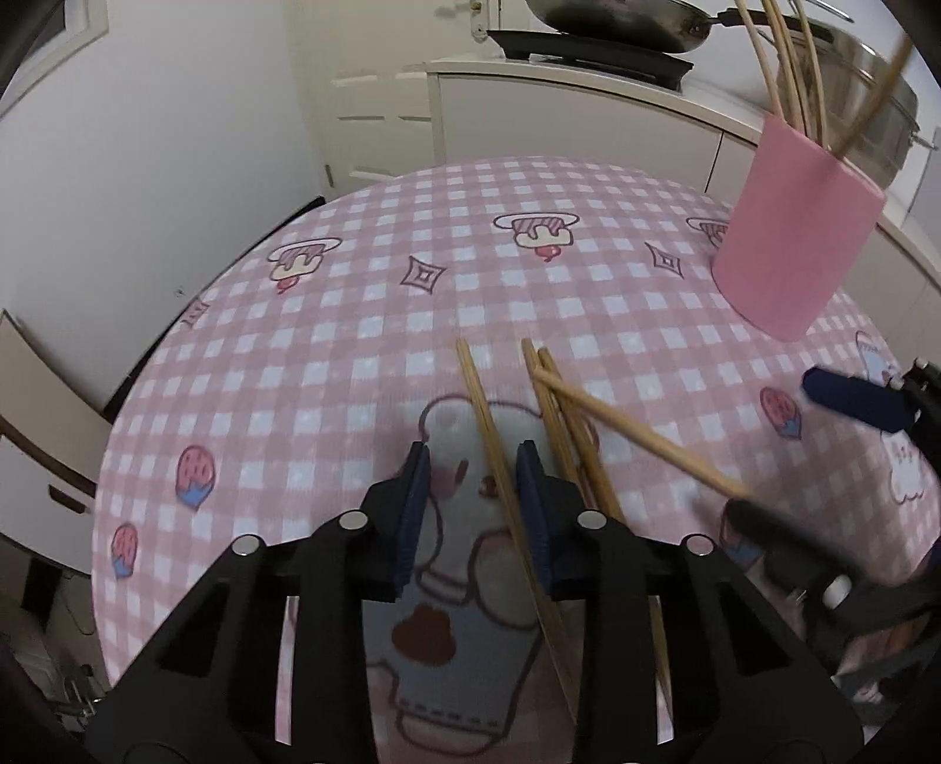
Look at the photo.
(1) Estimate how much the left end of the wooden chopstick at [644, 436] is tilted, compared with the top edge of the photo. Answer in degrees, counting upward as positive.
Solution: 31
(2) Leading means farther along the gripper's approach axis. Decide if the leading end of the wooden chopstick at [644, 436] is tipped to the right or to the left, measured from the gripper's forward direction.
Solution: left
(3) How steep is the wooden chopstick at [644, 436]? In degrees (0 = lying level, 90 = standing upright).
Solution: 2°
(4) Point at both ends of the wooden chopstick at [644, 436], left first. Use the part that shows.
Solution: [535, 371] and [750, 501]
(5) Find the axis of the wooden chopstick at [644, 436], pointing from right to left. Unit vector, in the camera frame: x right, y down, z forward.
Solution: [-0.80, -0.50, 0.32]
